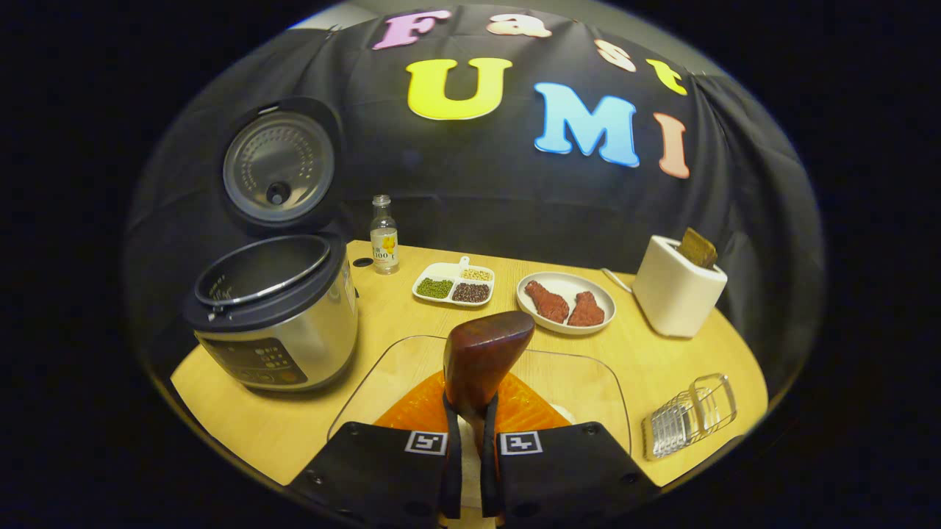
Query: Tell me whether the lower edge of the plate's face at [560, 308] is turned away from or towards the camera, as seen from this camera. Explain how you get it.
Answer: Normal (right, down, forward): [0.03, -0.89, -0.45]
Result: Towards the camera.
